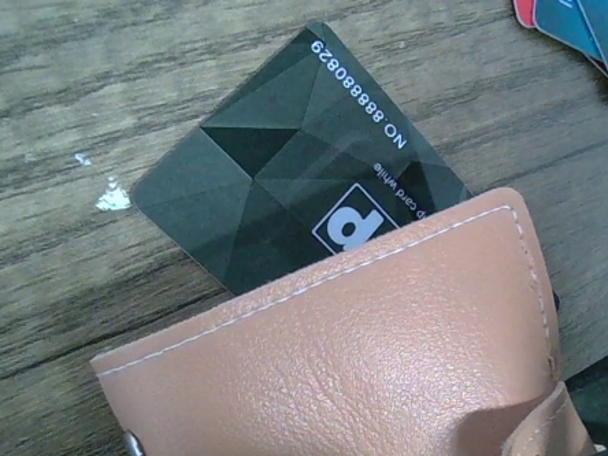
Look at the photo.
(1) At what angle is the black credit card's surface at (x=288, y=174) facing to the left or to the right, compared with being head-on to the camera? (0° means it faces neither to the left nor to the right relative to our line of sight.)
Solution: to the right by 16°
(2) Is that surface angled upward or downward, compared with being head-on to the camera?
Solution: upward
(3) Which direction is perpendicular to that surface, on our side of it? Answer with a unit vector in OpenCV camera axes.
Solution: x=0.29, y=-0.19, z=-0.94
